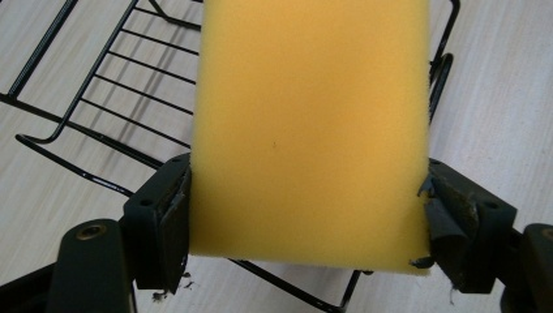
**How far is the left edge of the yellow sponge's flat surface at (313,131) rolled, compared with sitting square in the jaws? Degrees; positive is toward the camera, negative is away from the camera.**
-3

